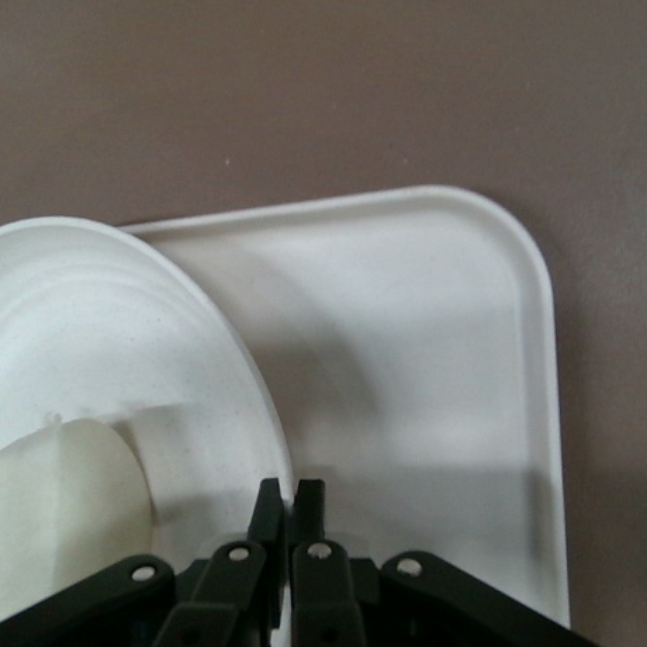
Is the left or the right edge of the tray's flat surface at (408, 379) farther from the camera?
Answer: Left
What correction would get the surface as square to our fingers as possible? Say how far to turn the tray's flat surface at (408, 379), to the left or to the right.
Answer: Turn it 20 degrees right
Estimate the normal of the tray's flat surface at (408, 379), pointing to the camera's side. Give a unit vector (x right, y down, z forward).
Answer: [-0.35, 0.00, -0.94]
